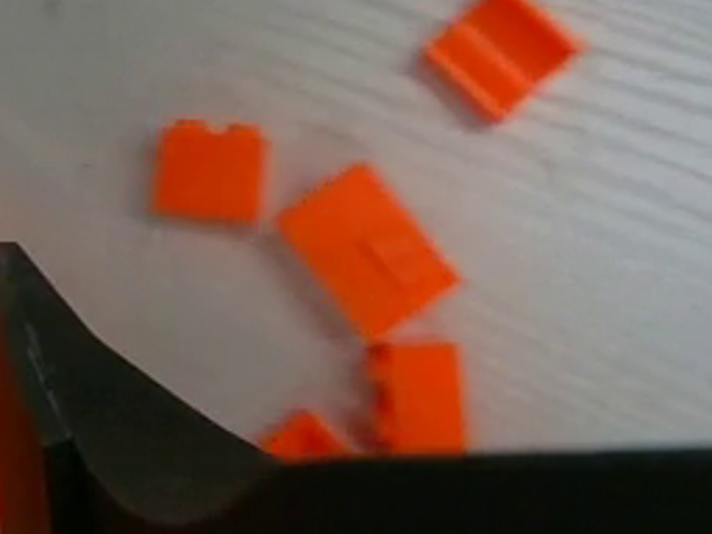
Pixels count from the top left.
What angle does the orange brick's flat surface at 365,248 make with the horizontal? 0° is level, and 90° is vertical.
3 degrees

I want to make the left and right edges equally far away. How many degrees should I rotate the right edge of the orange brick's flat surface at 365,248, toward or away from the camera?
turn it 5 degrees toward the camera

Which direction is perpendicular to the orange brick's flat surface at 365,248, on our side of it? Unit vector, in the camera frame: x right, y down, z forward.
[0.08, -0.02, -1.00]

